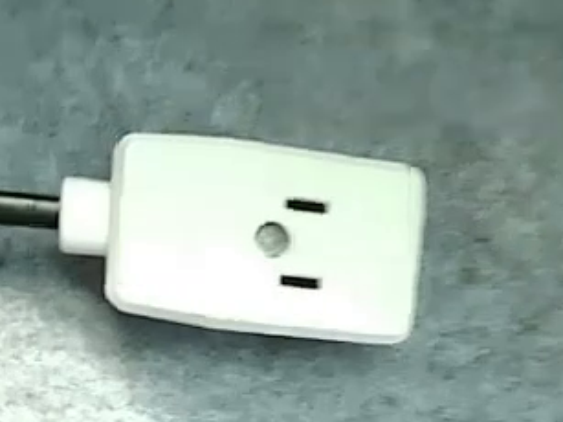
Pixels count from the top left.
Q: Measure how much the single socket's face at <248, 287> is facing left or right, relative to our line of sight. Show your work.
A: Normal (right, down, forward): (0.16, -0.05, -0.99)
Result: 7° right
